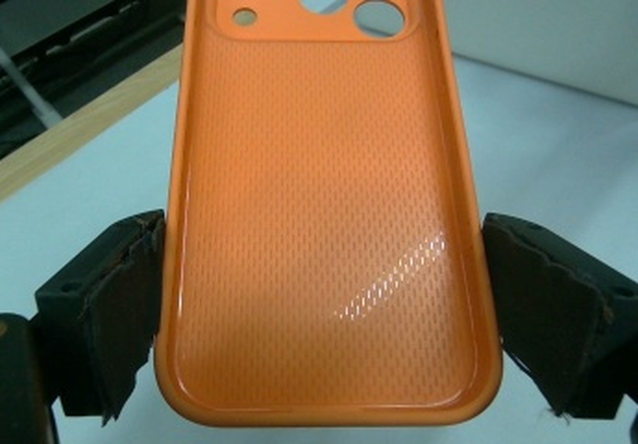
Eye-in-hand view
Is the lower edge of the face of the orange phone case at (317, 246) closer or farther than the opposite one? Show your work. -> Normal (right, down, forward): x=0.05, y=-0.31, z=-0.95
Result: Closer
